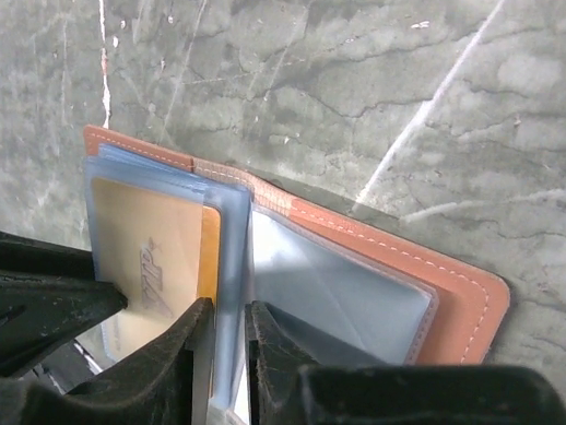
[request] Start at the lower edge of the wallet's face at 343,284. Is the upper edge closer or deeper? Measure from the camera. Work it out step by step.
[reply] Normal (right, down, forward): [-0.65, 0.14, -0.75]
Result: Closer
